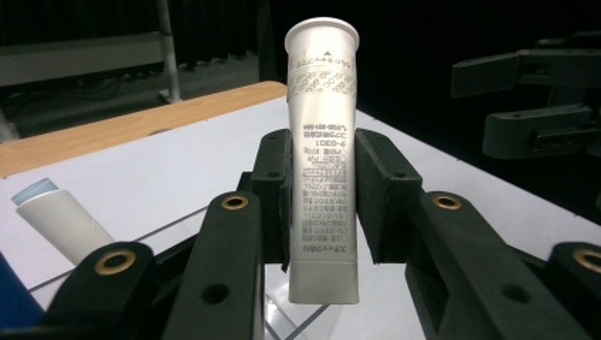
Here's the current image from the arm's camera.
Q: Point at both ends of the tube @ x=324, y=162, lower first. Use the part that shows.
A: x=327, y=303 and x=320, y=17
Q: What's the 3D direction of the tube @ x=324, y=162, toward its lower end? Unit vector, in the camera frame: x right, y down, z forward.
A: x=0.01, y=0.99, z=-0.12
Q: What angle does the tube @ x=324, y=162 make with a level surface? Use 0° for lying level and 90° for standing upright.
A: 45 deg
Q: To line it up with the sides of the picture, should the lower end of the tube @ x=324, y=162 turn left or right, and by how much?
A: turn it 1 deg left
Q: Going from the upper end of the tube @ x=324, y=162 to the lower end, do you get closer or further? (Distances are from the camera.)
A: closer
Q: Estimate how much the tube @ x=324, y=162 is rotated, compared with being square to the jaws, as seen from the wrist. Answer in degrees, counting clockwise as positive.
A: -1
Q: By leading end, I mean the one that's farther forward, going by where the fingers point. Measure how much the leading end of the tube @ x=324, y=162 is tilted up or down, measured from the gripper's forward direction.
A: 64 deg up
